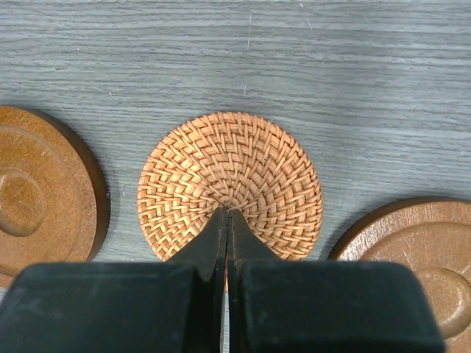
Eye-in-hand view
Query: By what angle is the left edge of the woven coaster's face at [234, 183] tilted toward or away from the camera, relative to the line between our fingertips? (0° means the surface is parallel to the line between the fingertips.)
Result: 8° away.
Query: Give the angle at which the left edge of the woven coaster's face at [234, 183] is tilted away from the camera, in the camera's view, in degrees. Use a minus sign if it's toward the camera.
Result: 7
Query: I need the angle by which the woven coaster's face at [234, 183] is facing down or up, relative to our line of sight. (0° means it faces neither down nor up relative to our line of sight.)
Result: 12° down.
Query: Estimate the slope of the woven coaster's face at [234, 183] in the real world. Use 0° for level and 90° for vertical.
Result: 1°.
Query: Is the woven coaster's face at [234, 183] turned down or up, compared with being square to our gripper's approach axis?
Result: Up.
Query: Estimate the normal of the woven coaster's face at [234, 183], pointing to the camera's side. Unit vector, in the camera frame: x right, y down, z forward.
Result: [-0.12, 0.18, -0.98]
